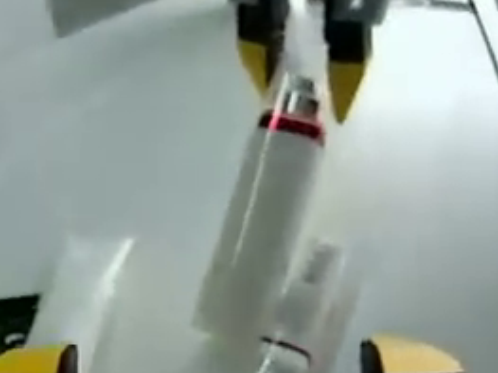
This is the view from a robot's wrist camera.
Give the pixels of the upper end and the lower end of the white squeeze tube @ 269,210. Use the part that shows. 300,76 and 232,342
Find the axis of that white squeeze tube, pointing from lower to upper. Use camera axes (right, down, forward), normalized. (0.25, -0.93, 0.27)
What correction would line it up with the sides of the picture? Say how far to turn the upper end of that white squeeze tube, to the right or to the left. Turn it 14 degrees to the left.
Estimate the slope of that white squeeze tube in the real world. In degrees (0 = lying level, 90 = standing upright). 34 degrees.
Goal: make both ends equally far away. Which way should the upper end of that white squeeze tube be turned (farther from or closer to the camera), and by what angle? Turn it 15 degrees closer to the camera.
